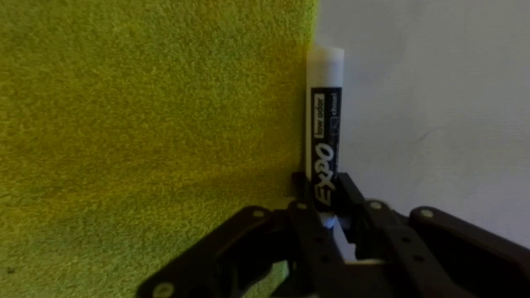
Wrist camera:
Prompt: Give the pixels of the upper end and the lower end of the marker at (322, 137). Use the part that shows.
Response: (323, 46) and (321, 226)

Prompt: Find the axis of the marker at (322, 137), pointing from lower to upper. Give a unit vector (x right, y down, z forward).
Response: (-0.03, -0.97, -0.23)

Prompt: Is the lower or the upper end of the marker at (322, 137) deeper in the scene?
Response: The lower end.

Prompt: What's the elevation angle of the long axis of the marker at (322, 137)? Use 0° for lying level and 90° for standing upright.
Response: 2 deg.

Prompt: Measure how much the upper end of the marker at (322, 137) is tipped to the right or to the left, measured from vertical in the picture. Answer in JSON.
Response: {"direction": "right", "degrees": 1}

